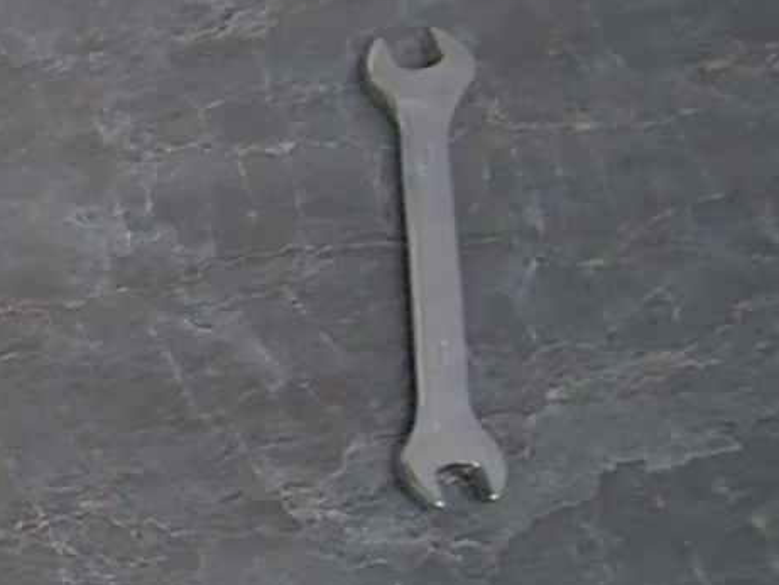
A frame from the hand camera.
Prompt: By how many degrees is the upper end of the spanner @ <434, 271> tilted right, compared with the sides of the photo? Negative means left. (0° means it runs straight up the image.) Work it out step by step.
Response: Ends: upper <417, 28>; lower <451, 505>
Result: -4

